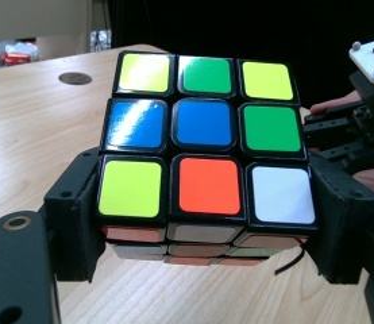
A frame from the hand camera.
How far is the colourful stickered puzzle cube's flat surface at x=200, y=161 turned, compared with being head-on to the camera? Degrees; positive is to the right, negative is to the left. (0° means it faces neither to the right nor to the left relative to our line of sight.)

7

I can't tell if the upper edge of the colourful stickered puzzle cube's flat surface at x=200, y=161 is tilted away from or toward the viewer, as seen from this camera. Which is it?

Away.

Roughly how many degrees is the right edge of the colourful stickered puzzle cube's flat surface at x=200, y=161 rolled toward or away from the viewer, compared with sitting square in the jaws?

0 deg.

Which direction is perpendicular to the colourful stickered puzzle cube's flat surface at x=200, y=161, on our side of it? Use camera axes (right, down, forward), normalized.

[0.07, -0.41, -0.91]

